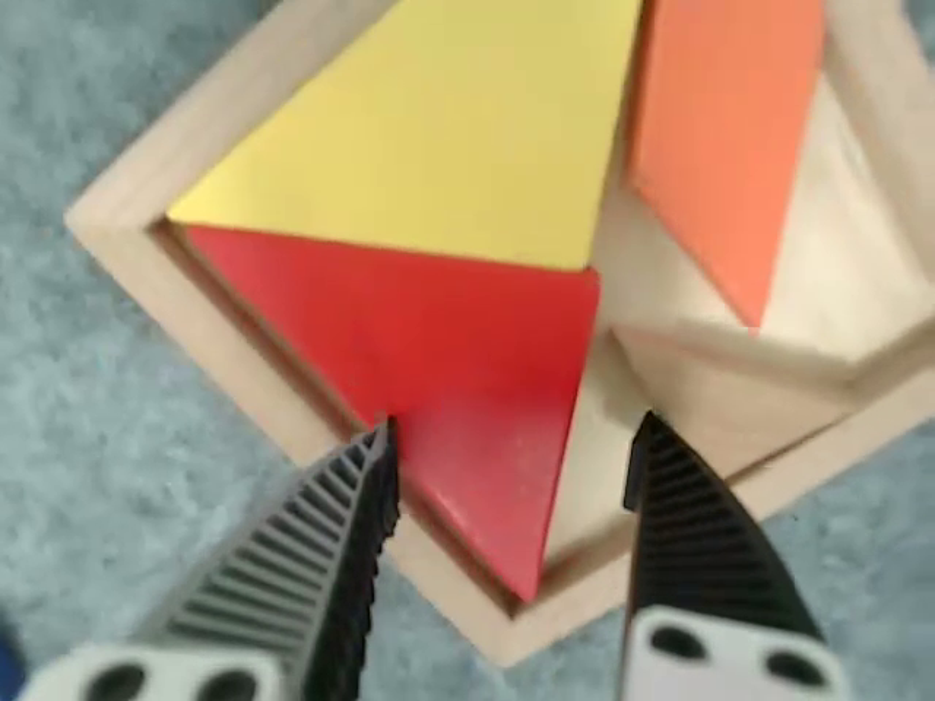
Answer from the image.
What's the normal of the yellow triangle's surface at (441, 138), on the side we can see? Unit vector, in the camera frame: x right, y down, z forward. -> [0.01, 0.37, -0.93]
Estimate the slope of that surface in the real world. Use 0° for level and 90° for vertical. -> 1 deg
